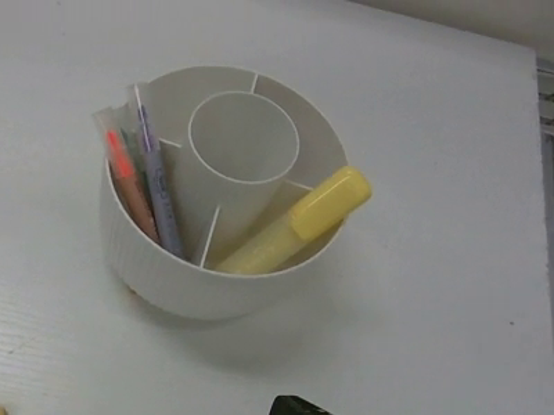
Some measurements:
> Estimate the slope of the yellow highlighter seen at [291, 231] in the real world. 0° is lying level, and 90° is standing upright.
44°
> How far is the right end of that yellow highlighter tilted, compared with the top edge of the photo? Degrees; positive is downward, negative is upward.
-38
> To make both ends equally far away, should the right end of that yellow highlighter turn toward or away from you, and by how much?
turn it 8° away from me
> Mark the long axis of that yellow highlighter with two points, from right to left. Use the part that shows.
[363, 176] and [225, 282]
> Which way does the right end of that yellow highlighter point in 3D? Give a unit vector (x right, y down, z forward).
[0.77, -0.62, -0.13]
